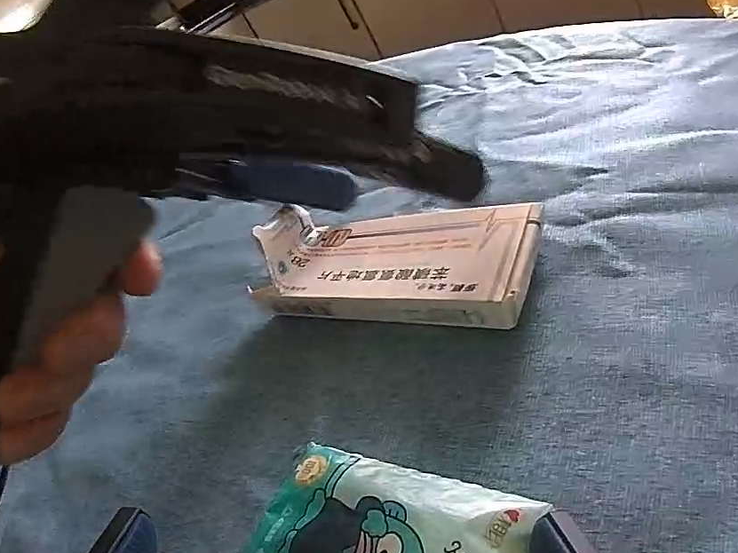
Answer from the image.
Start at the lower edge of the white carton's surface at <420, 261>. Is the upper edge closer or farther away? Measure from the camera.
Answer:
farther away
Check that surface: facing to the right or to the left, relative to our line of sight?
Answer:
left
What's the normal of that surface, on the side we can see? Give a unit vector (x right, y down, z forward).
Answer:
x=-0.40, y=-0.71, z=-0.58
